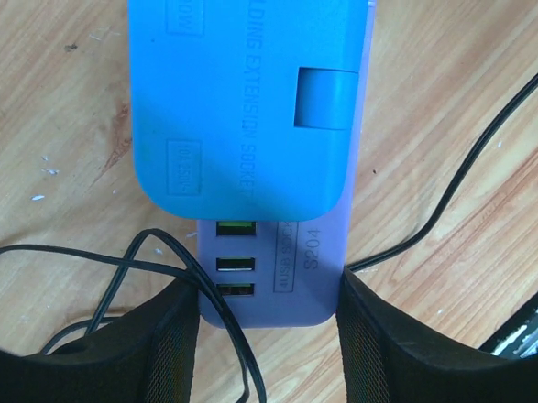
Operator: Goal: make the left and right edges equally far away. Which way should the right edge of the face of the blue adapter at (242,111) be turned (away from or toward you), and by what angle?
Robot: turn it 5 degrees toward me
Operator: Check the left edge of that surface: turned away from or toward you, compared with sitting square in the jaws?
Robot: toward
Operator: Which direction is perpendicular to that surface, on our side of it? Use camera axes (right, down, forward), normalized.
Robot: x=0.14, y=0.30, z=-0.94
